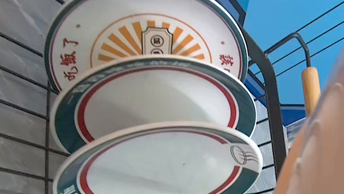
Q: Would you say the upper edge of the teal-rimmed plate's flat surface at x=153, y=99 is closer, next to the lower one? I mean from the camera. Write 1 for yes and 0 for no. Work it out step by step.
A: Normal (right, down, forward): x=0.12, y=0.74, z=-0.67
Result: 1
